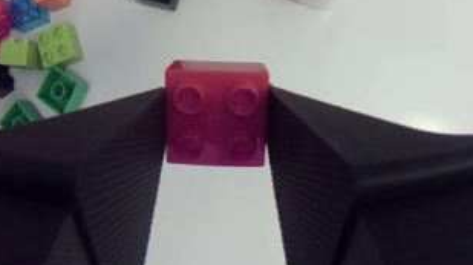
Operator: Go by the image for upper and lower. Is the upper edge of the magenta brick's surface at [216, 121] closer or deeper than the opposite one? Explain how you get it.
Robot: Normal (right, down, forward): (0.03, 0.37, -0.93)
Result: Closer.
